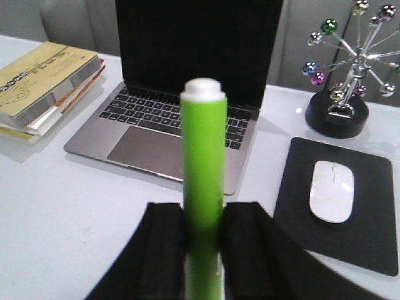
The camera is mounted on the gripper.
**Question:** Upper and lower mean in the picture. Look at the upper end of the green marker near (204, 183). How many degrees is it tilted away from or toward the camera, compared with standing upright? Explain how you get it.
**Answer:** Ends: upper (204, 78); lower (204, 299)
Axis, lower to upper (right, down, forward): [0.00, -0.91, -0.40]
Up: [0.00, -0.68, -0.74]
Result: away from the camera by 24 degrees

